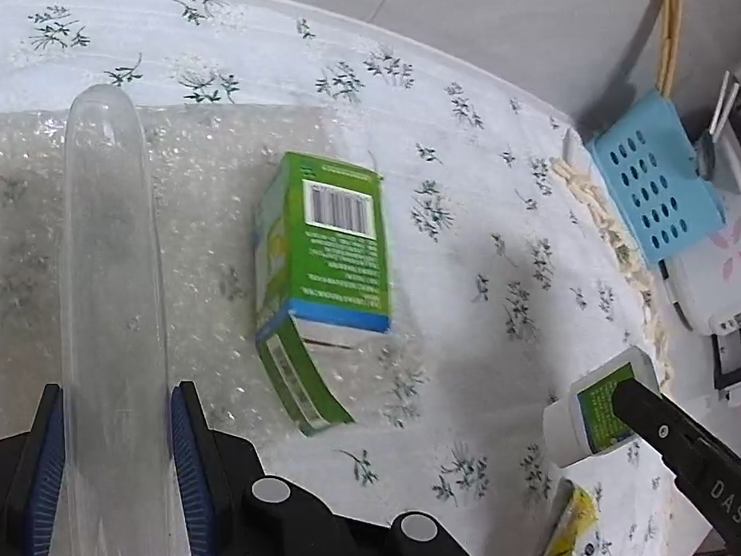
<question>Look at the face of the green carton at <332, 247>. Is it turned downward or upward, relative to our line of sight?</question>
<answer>Up.</answer>
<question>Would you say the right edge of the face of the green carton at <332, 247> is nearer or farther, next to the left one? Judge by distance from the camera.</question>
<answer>Farther.</answer>
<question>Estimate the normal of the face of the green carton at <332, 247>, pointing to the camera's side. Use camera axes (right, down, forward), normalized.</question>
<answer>[0.54, -0.34, -0.77]</answer>
